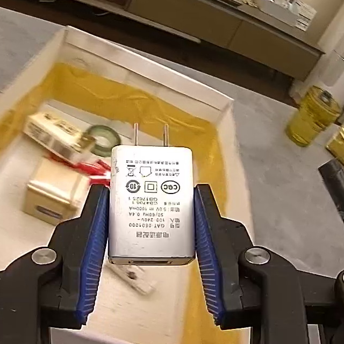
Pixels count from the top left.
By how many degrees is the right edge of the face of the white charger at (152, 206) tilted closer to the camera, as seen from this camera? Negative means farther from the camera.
-9
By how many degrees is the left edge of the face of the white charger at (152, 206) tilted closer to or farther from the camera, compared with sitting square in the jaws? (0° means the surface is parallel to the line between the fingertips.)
8 degrees closer to the camera
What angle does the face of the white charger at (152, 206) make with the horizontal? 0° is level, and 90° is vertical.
27 degrees
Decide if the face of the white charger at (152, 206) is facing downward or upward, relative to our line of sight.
upward
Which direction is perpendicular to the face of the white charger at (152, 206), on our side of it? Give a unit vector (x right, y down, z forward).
[0.21, -0.31, -0.93]
